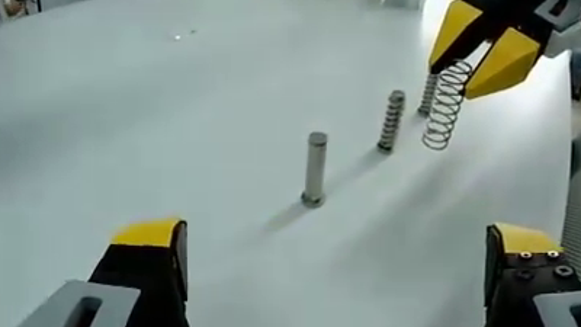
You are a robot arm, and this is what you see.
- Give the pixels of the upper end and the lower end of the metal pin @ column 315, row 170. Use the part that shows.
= column 318, row 132 and column 312, row 207
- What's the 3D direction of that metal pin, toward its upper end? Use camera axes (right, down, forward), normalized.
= (0.01, -0.74, -0.68)
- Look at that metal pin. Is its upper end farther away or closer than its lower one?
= Closer.
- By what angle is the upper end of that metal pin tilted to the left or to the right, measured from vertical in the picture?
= 4° to the right.
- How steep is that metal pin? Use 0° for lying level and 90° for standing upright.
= 89°.
